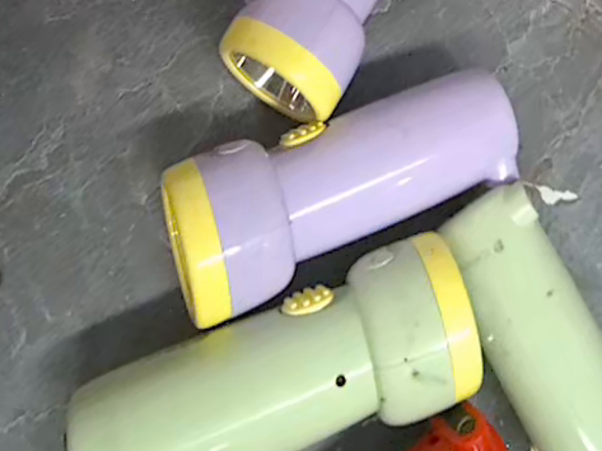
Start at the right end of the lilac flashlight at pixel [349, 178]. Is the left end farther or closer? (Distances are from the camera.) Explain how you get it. Ends: left [174, 256]; right [510, 106]
Axis, right to left (right, down, forward): x=-0.91, y=0.33, z=-0.25
Result: Closer.
